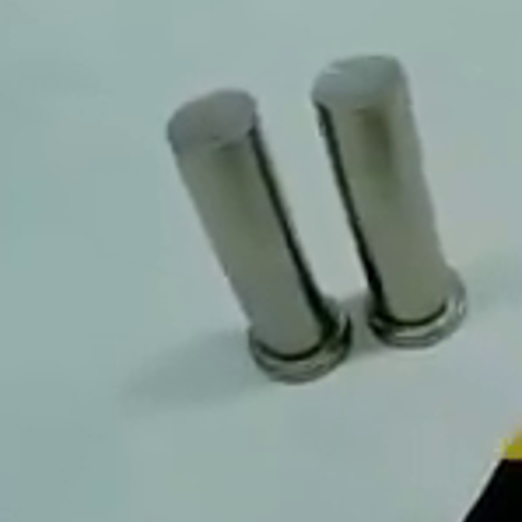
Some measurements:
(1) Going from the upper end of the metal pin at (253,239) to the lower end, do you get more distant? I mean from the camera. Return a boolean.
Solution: true
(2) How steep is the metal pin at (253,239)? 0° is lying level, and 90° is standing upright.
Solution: 89°
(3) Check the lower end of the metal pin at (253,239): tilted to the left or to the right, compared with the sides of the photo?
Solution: to the right
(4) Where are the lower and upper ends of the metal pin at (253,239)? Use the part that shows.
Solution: (316,376) and (202,97)
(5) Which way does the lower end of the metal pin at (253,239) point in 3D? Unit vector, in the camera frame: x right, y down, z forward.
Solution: x=0.30, y=0.71, z=0.64
